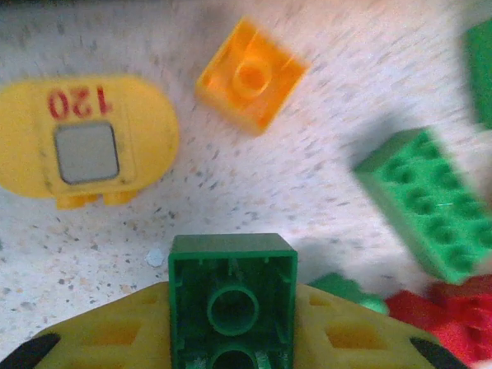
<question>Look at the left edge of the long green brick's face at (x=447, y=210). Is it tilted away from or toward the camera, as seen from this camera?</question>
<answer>toward</answer>
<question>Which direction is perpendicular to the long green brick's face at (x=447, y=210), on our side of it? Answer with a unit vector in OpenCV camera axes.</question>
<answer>x=0.17, y=0.05, z=-0.98</answer>
